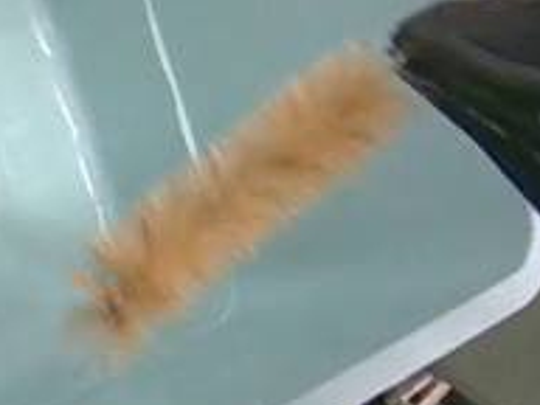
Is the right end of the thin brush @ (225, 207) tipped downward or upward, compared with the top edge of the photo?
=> up
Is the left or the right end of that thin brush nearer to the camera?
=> left
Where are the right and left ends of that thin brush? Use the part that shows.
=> (395, 66) and (78, 331)
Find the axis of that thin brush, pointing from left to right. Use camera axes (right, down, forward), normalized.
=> (0.67, -0.60, 0.44)
